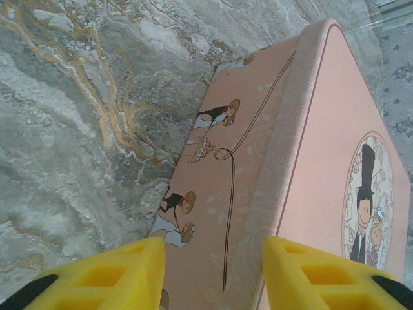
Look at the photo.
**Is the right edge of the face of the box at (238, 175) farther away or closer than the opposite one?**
Closer

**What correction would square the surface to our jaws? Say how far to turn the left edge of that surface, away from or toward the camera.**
Turn it 43° toward the camera

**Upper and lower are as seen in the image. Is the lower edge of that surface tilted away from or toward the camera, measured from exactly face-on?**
Toward

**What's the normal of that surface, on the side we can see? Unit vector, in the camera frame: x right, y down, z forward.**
[-0.69, -0.45, -0.56]

